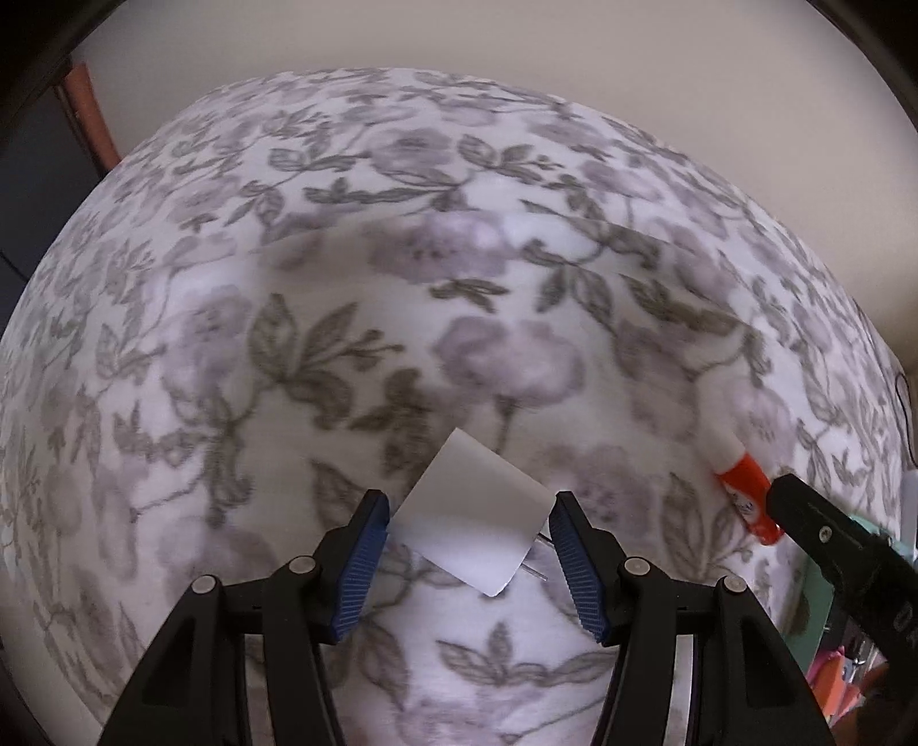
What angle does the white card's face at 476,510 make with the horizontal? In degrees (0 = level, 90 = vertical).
4 degrees
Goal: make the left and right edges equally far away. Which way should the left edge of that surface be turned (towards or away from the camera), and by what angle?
Turn it 9 degrees away from the camera
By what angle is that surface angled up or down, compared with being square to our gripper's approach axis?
36 degrees up
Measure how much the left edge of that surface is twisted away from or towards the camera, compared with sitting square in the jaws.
6 degrees towards
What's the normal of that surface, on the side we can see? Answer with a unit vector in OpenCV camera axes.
(0.11, -0.43, -0.89)
